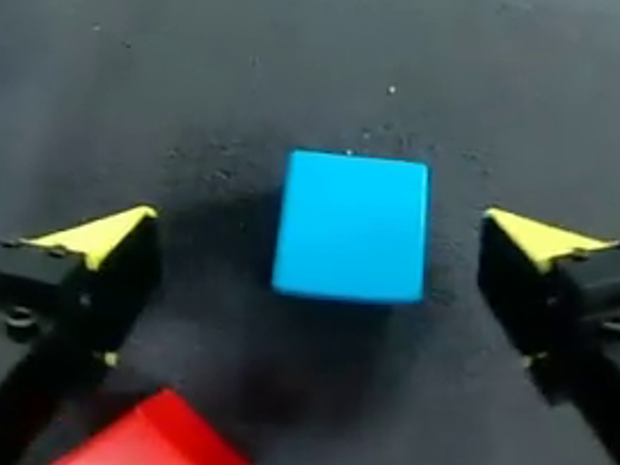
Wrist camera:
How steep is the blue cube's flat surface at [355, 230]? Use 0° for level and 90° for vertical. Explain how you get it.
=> Normal (right, down, forward): x=0.04, y=-0.16, z=-0.99
Up: x=0.03, y=-0.16, z=-0.99
Result: 1 degree.
